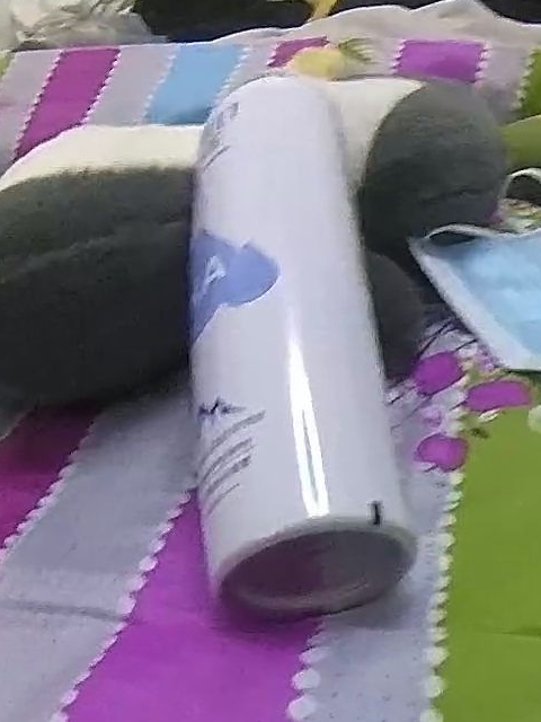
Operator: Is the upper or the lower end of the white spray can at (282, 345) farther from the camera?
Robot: Upper.
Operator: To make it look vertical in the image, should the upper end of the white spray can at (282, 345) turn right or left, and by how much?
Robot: Turn it right by 7°.
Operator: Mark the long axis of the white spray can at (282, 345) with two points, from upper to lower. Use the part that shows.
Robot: (265, 77) and (327, 613)
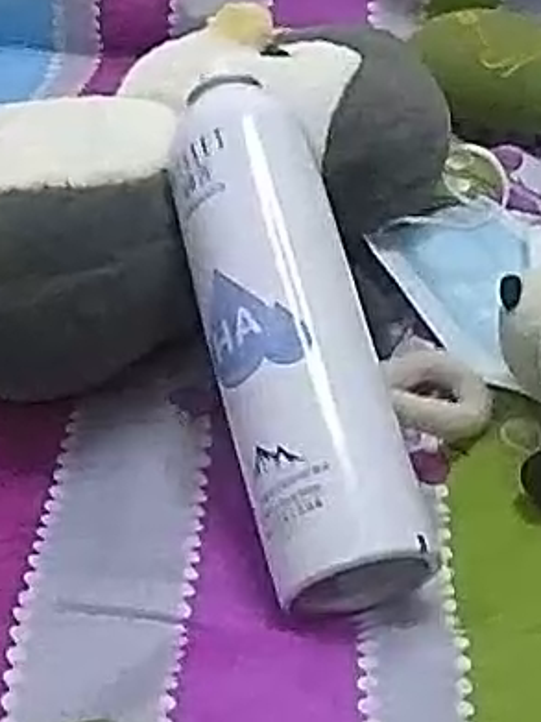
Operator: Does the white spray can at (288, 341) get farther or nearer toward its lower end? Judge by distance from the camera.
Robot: Nearer.
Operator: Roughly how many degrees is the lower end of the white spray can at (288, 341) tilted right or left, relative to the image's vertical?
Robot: Right by 16°.
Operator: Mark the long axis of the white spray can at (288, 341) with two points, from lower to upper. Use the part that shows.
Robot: (369, 606) and (216, 75)
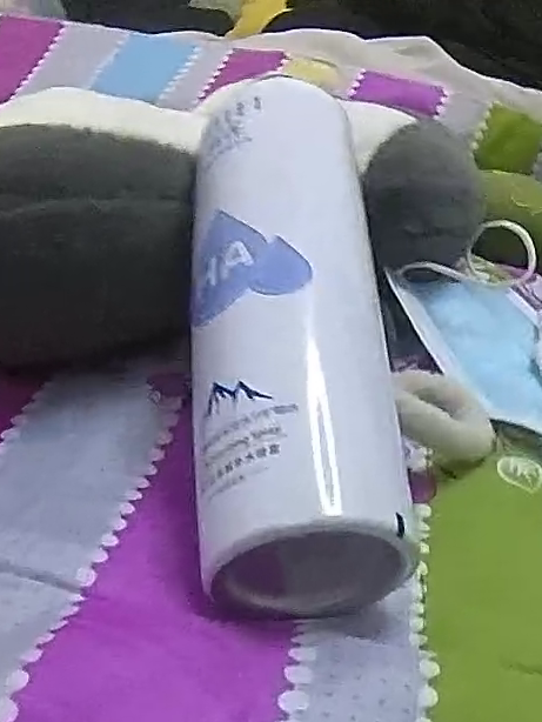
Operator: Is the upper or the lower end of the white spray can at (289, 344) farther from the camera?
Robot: Upper.
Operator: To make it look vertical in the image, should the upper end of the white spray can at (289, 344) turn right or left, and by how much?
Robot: Turn it right by 4°.
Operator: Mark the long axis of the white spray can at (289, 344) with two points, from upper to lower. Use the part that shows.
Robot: (280, 76) and (314, 616)
